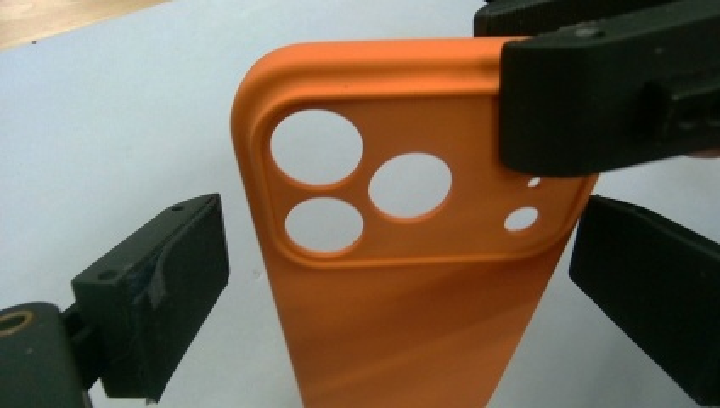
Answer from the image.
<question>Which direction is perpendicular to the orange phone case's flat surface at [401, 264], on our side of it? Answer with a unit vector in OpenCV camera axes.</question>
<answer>(0.04, 0.60, -0.80)</answer>
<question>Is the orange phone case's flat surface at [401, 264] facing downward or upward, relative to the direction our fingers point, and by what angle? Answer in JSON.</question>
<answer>{"direction": "down", "degrees": 18}</answer>
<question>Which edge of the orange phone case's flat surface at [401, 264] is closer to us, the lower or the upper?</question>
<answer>The upper edge.</answer>
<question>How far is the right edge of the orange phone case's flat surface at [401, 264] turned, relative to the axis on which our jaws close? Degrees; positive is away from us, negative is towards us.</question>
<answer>2</answer>
